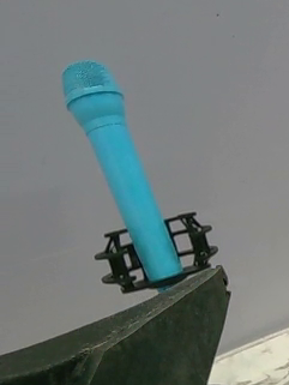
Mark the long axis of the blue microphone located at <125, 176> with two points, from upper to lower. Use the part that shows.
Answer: <79, 62> and <166, 278>
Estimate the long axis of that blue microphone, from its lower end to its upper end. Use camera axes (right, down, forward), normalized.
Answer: (-0.33, -0.93, 0.19)
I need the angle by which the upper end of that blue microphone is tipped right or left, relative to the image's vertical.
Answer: 22 deg left
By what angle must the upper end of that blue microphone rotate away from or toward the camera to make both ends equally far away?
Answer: turn it 14 deg toward the camera
